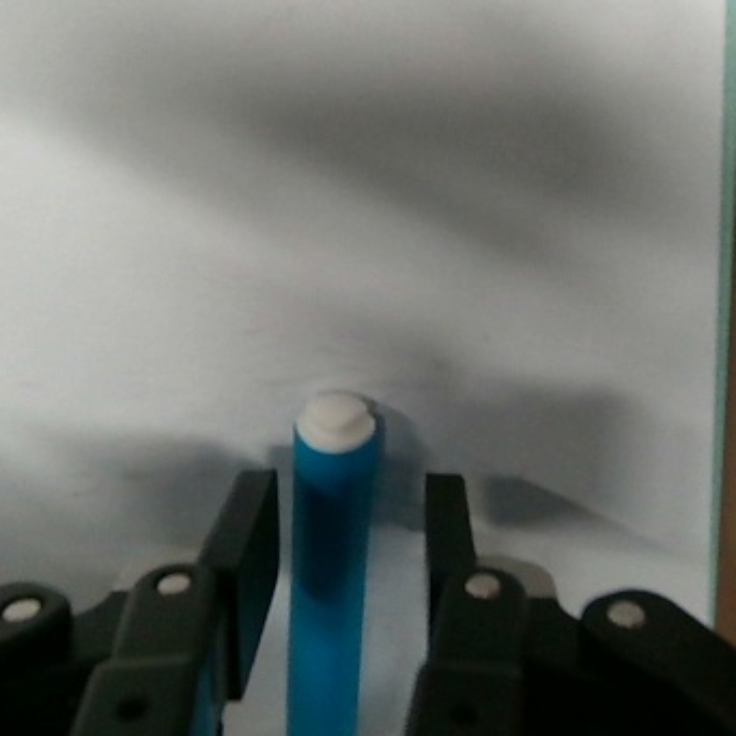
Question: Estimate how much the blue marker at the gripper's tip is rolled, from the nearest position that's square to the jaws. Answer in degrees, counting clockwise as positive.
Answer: 3

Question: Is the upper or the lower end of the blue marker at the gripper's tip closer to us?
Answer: upper

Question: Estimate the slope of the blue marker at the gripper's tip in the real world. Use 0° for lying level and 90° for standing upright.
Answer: 0°

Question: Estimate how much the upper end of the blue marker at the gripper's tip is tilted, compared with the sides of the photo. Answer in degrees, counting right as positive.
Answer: 1

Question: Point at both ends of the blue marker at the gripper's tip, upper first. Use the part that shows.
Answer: 333,392 and 326,735

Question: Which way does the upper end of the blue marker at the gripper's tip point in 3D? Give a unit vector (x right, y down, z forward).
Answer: x=0.03, y=-0.91, z=-0.42

